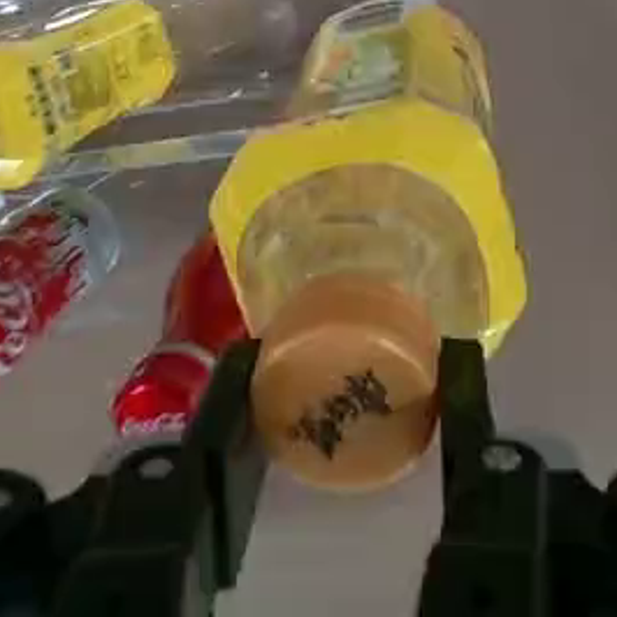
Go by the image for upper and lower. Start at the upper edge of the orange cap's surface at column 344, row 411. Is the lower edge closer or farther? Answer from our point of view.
farther

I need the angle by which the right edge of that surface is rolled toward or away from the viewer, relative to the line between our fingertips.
toward by 2°

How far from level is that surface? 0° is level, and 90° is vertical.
9°

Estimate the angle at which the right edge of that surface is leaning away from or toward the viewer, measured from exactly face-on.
toward by 7°

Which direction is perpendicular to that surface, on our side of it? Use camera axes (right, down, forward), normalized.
(-0.14, 0.33, -0.93)

